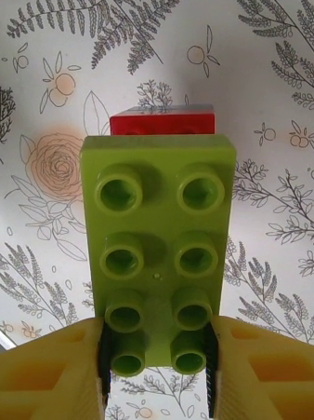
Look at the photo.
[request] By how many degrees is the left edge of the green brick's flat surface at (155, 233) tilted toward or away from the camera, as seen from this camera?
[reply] 1° toward the camera
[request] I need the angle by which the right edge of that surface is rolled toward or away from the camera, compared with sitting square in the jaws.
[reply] 0°
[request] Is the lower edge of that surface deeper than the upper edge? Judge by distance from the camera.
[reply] yes
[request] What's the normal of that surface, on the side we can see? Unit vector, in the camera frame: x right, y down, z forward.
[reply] [0.01, 0.44, -0.90]
